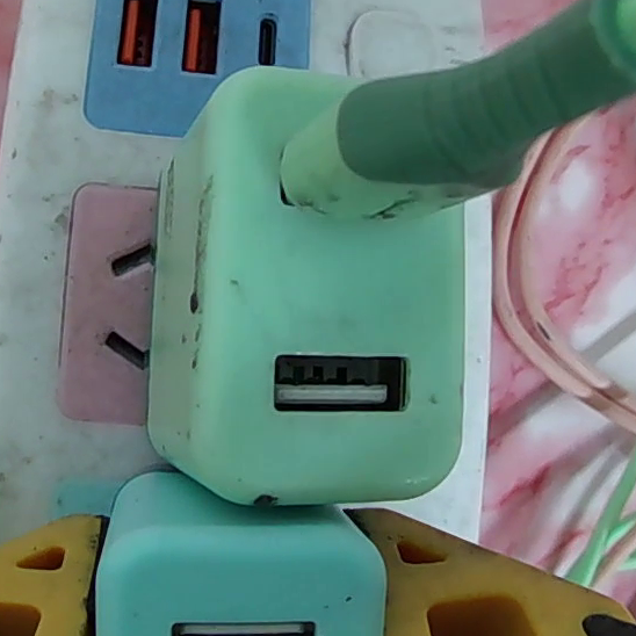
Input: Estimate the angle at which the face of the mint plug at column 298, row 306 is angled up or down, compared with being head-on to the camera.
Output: up by 3°
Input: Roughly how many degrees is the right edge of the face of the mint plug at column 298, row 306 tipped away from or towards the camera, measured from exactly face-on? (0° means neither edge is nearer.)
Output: away from the camera by 15°
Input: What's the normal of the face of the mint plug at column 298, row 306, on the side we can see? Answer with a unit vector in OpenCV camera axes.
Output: x=0.28, y=-0.04, z=-0.96
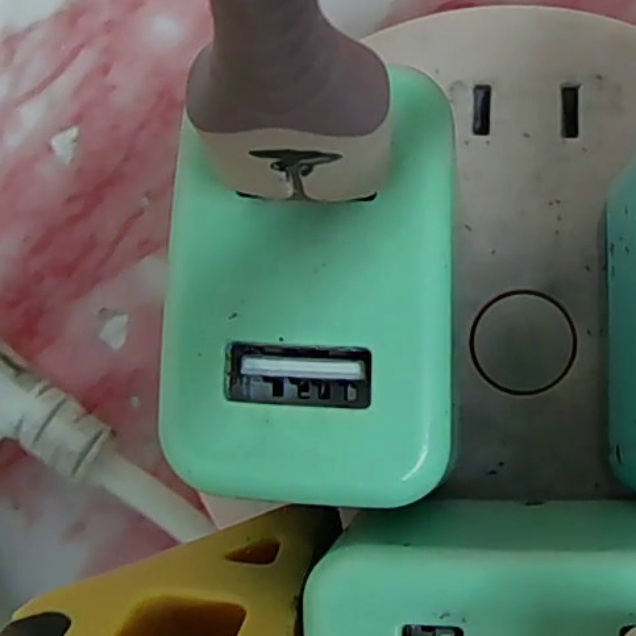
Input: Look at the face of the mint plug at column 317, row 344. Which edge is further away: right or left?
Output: the left edge
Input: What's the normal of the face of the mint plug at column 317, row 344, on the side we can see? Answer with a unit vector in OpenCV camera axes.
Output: x=-0.16, y=-0.13, z=-0.98
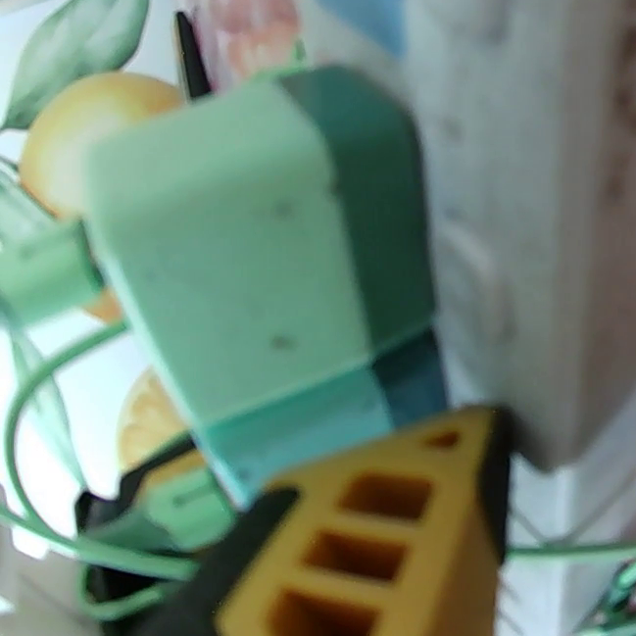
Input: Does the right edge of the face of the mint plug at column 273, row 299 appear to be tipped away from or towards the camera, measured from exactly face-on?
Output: away from the camera
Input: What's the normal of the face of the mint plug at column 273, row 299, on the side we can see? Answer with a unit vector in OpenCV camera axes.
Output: x=0.33, y=0.61, z=-0.72
